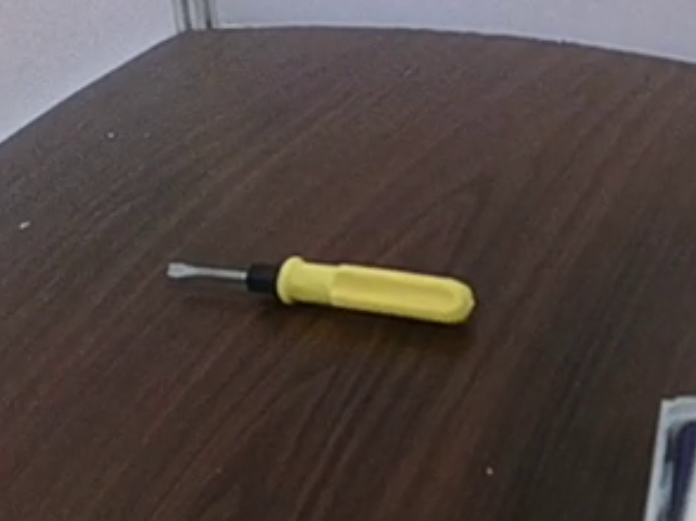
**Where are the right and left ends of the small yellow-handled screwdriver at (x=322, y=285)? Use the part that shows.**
(x=474, y=304) and (x=168, y=271)

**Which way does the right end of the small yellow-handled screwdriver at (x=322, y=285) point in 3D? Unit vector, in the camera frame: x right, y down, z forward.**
x=0.84, y=0.11, z=-0.53

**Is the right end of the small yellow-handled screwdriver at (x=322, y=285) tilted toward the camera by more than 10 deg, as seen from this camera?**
Yes.

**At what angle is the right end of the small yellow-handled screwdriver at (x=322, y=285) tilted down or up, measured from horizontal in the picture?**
6 deg down.

